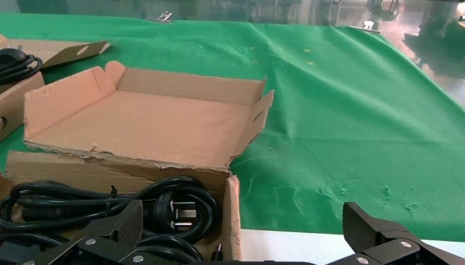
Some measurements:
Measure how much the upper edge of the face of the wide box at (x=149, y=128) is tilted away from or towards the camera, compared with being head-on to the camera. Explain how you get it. Normal (right, down, forward): (0.05, -0.87, -0.49)
Result: away from the camera by 62 degrees
